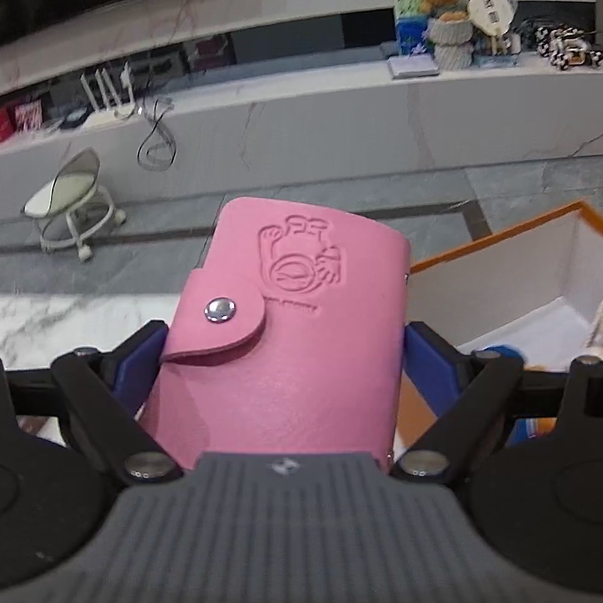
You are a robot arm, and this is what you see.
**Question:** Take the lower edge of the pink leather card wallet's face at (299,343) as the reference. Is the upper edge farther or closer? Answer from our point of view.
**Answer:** farther

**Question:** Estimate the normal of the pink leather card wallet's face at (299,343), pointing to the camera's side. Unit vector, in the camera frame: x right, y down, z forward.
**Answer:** x=0.13, y=-0.47, z=-0.87

